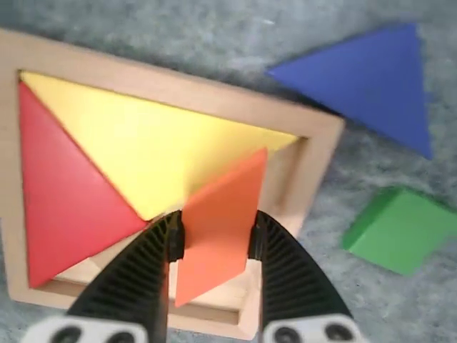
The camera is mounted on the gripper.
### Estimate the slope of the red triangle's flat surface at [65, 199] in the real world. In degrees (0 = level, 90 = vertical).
4°

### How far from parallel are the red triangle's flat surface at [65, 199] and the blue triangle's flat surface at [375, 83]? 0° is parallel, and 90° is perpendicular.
1°

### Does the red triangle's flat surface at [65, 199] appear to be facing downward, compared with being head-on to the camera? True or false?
true

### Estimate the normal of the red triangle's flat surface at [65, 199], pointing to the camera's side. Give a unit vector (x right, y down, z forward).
x=0.02, y=0.43, z=-0.90

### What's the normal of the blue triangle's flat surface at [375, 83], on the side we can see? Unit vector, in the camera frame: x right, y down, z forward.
x=0.01, y=0.41, z=-0.91

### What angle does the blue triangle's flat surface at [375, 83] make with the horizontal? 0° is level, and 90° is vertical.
3°

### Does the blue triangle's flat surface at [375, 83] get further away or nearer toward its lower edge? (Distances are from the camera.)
further away

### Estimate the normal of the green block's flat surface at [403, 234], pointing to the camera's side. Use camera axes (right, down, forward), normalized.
x=0.01, y=0.44, z=-0.90

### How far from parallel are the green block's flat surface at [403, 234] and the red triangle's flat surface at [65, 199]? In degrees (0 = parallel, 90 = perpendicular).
0°

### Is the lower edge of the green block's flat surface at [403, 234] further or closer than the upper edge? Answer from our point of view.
further

